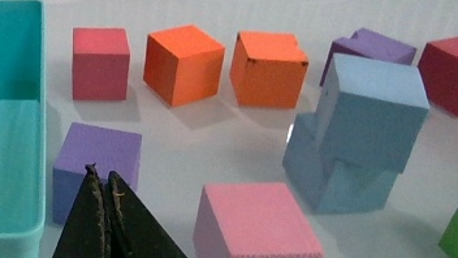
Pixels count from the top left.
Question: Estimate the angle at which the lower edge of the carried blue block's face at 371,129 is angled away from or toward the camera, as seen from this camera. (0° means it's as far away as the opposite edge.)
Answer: away by 35 deg

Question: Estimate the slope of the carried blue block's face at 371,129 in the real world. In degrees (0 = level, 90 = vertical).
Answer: 89 deg

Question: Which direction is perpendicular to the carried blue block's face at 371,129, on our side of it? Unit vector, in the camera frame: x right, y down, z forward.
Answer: (-0.11, 0.58, -0.81)

